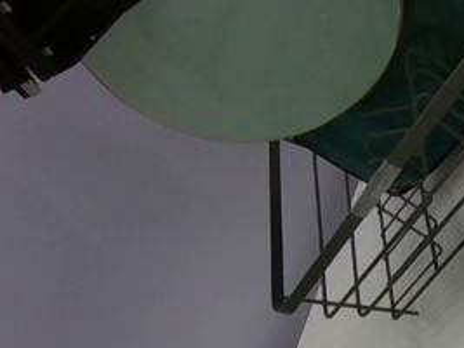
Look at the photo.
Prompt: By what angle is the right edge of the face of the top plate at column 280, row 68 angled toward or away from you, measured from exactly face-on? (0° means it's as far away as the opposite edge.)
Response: 6 degrees toward me

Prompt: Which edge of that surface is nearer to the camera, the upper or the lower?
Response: The upper edge

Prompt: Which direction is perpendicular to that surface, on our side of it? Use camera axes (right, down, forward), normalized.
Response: x=-0.14, y=0.46, z=-0.88

